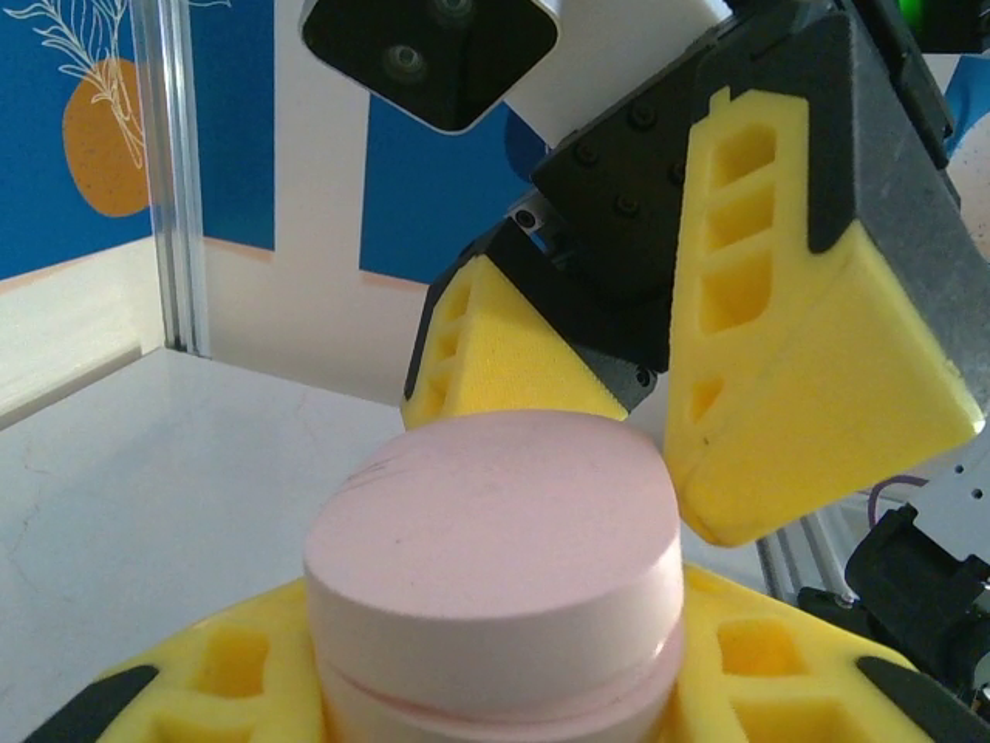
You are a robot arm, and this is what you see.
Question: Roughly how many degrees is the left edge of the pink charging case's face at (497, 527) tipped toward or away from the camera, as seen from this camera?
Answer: away by 3 degrees

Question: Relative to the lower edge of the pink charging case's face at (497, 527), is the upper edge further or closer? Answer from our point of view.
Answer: further

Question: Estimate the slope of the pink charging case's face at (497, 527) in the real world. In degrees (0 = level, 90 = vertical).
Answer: 14 degrees

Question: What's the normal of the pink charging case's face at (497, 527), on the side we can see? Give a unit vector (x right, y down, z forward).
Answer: x=-0.03, y=-0.96, z=-0.28

